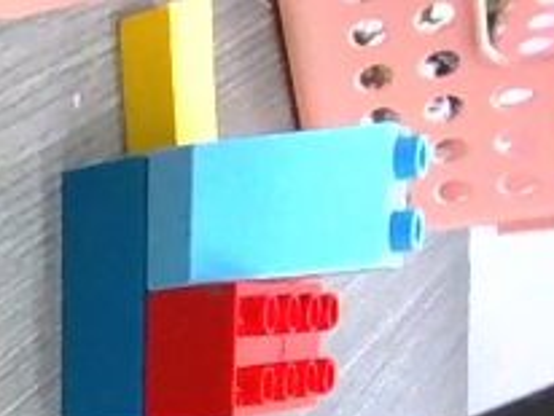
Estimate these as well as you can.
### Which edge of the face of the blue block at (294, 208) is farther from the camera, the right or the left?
right

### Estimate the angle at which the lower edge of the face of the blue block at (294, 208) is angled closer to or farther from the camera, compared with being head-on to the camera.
8 degrees closer

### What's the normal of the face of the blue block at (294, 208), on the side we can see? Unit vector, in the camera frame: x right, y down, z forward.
(0.50, -0.12, -0.86)

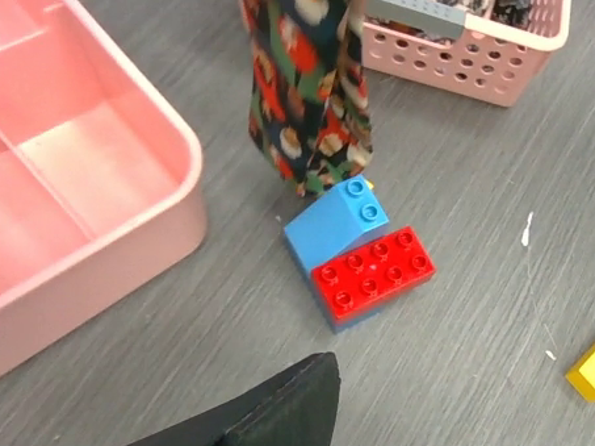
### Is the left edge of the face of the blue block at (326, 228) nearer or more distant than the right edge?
more distant

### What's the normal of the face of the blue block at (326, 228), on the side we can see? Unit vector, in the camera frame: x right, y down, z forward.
(-0.63, -0.02, -0.78)

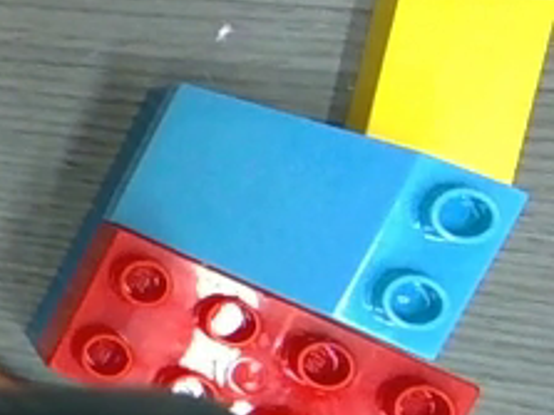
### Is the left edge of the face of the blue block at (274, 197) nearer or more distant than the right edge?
more distant

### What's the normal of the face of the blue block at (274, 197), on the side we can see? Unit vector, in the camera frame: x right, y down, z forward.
(-0.40, -0.26, -0.88)

